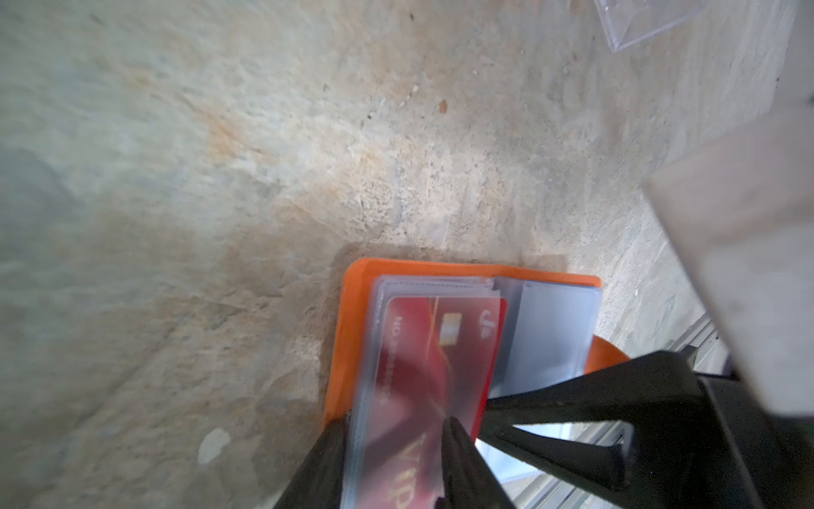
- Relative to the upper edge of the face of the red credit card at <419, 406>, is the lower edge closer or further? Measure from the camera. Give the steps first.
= Normal (right, down, forward): x=0.52, y=0.20, z=-0.83
Result: further
